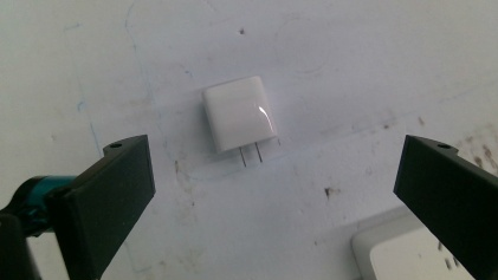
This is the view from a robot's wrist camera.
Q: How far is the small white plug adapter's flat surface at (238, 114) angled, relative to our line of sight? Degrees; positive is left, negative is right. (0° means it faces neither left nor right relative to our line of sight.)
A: 0
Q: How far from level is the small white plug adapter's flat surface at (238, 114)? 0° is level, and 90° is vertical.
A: 0°.
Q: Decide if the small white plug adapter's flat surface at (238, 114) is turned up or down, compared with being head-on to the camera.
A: Up.
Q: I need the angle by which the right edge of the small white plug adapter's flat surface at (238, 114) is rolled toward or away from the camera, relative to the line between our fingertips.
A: Away by 3°.
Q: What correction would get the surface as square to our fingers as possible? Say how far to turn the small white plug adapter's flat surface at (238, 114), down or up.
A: Turn it down by 23°.
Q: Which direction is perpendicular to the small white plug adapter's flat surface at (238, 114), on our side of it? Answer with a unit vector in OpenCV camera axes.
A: [0.04, -0.11, -0.99]
